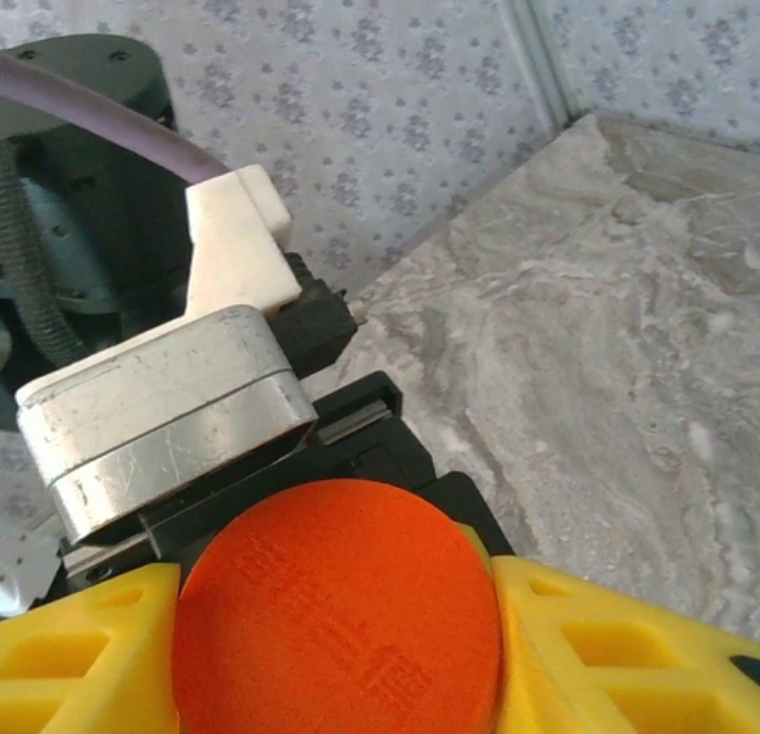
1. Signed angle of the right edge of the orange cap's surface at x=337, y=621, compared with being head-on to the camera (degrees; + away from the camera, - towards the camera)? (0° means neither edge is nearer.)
-4
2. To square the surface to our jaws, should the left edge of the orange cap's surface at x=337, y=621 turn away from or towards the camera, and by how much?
Turn it towards the camera by 4 deg
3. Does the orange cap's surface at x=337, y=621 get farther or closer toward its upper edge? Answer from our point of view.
Farther
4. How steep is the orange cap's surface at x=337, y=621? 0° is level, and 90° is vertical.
28 deg
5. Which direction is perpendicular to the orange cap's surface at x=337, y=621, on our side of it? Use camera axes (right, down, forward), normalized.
(-0.02, -0.61, -0.79)
